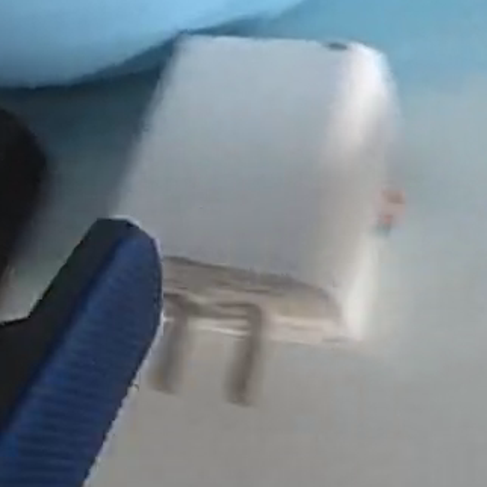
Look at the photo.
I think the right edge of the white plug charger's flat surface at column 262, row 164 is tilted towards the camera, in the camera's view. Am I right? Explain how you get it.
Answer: Normal (right, down, forward): [-0.28, -0.40, -0.87]
Result: Yep.
